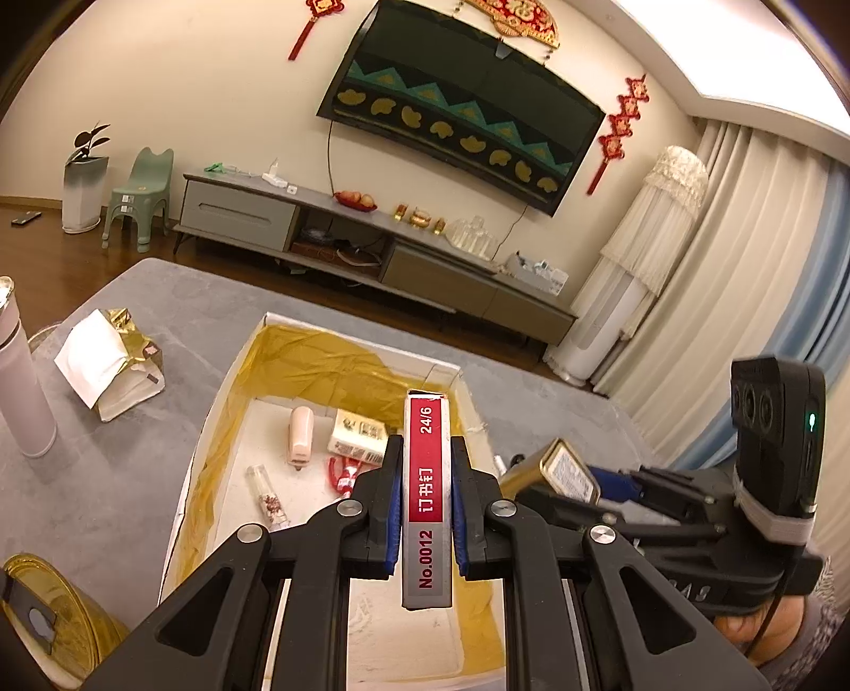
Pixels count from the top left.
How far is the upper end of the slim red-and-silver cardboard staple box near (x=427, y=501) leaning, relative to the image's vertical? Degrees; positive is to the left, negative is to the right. 0
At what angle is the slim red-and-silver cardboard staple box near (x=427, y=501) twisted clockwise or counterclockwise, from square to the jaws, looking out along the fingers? 0°.
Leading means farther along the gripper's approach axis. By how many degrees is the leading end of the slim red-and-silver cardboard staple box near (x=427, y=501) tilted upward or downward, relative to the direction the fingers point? Up by 49°.
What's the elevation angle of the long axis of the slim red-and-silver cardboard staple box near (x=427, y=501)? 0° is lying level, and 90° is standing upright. 29°.
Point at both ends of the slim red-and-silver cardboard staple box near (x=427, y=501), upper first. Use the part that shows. (x=427, y=391) and (x=426, y=609)
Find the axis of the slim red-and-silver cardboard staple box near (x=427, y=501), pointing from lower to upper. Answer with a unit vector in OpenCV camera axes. (0.00, -0.88, 0.47)
